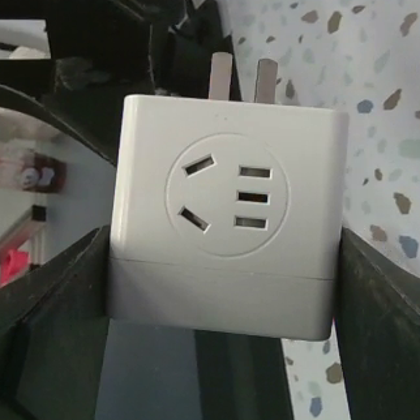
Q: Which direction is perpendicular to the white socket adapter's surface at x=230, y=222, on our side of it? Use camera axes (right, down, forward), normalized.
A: x=-0.09, y=0.01, z=-1.00
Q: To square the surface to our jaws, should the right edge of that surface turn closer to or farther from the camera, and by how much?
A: Turn it 3 deg farther from the camera
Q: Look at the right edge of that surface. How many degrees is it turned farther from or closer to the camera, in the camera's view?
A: 3 deg closer
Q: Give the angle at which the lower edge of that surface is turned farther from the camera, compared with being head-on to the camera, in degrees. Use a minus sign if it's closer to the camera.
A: 2
